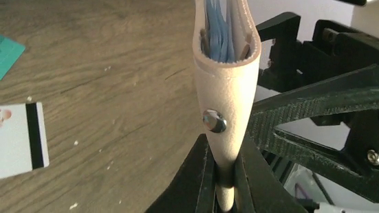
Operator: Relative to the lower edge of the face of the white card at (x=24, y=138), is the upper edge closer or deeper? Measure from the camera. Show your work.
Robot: Normal (right, down, forward): (0.61, -0.33, -0.72)
Result: deeper
